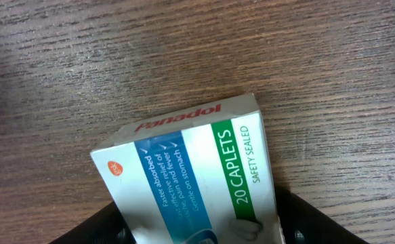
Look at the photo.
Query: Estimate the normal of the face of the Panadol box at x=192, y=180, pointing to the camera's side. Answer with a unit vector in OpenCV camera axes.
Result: x=-0.13, y=0.31, z=-0.94
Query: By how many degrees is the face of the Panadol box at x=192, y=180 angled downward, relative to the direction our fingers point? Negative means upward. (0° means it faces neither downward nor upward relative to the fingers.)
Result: -7
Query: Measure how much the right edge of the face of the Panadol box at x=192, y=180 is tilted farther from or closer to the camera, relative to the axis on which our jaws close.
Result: 3 deg closer
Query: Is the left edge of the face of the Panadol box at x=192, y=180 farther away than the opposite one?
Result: yes
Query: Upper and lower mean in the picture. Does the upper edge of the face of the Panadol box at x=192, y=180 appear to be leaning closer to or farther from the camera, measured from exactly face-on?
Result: closer
